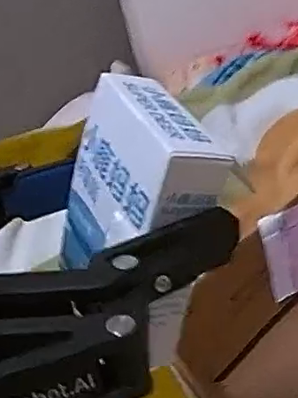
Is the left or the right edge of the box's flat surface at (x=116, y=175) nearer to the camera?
the right edge
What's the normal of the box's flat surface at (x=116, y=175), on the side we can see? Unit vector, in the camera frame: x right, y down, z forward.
(-0.84, -0.05, -0.54)
